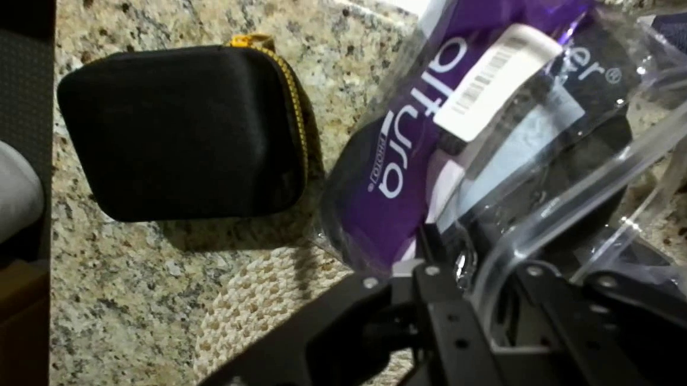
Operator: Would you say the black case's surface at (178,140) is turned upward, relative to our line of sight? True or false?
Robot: false
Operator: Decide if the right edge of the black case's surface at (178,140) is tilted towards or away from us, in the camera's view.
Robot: towards us
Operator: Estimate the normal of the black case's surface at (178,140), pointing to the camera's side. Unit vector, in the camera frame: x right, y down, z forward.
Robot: [-0.21, 0.29, -0.93]
